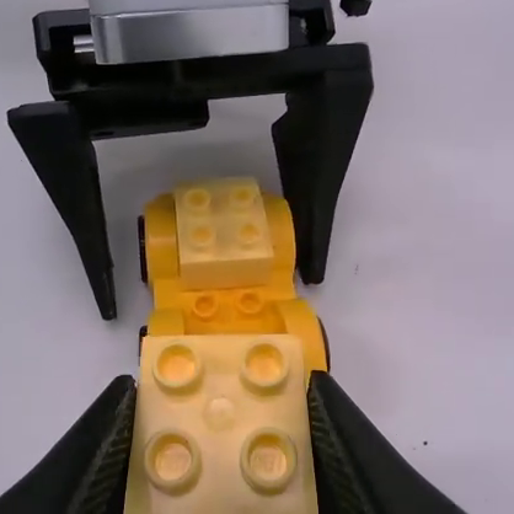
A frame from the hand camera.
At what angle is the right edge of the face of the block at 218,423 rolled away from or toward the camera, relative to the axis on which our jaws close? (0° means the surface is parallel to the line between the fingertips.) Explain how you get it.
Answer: Normal (right, down, forward): x=0.04, y=-0.45, z=-0.89
Line between the fingertips: x=1.00, y=-0.01, z=0.06
Result: 1 degree toward the camera
